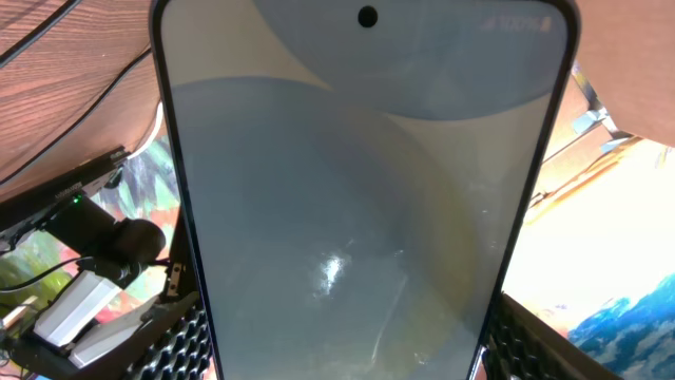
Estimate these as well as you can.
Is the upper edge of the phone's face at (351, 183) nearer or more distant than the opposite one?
nearer
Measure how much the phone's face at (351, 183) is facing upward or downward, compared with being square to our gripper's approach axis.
upward by 1°
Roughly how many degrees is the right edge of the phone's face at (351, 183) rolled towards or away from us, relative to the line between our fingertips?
towards us by 1°
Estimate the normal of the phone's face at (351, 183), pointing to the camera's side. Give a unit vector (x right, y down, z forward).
[-0.02, 0.42, -0.91]
